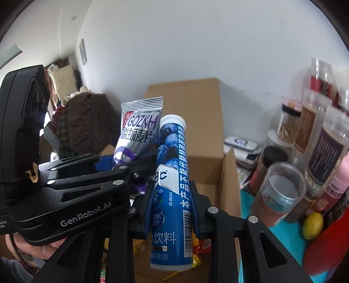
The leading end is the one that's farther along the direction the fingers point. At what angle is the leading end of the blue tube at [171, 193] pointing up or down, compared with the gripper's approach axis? up by 36°
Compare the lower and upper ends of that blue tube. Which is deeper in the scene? upper
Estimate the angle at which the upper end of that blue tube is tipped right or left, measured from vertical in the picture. 0°
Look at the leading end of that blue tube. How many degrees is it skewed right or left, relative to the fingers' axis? 0°
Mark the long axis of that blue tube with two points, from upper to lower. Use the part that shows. [171, 115] and [171, 270]
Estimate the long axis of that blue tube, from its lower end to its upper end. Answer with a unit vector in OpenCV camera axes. x=-0.01, y=-0.74, z=0.68
